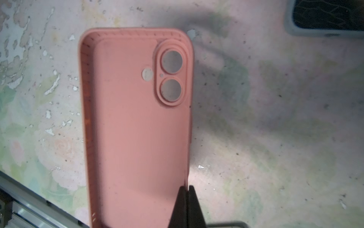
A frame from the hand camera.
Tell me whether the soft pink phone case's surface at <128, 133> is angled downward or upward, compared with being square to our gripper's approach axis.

up

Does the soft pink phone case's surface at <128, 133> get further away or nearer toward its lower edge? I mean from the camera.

further away

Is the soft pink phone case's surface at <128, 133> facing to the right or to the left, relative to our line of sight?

left

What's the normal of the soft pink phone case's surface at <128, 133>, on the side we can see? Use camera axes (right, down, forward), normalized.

[-0.18, 0.15, -0.97]

